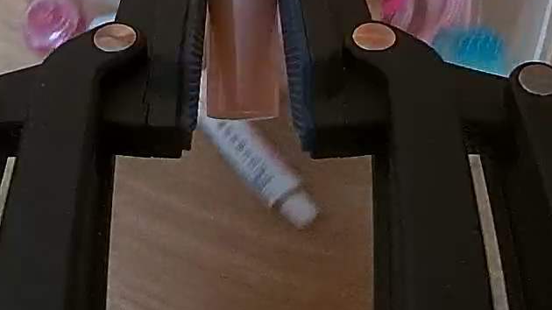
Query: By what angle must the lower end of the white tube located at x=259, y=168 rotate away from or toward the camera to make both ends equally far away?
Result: Turn it away from the camera by 17°.
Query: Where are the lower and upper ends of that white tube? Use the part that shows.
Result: x=314, y=223 and x=207, y=111
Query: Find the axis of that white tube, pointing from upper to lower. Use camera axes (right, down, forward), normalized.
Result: x=0.64, y=0.71, z=-0.29
